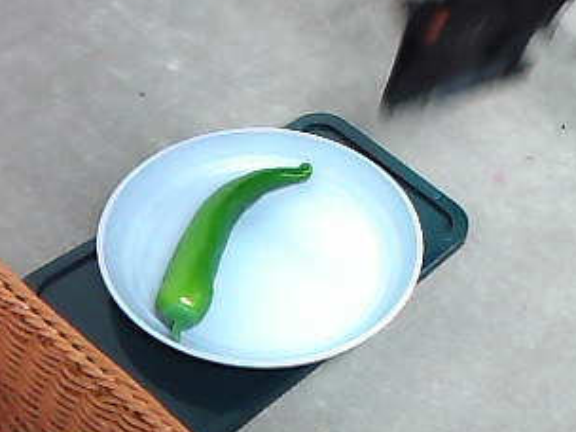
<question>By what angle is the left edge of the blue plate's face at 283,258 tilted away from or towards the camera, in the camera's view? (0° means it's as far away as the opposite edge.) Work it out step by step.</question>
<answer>Normal (right, down, forward): x=0.03, y=-0.67, z=-0.75
Result: Towards by 2 deg</answer>
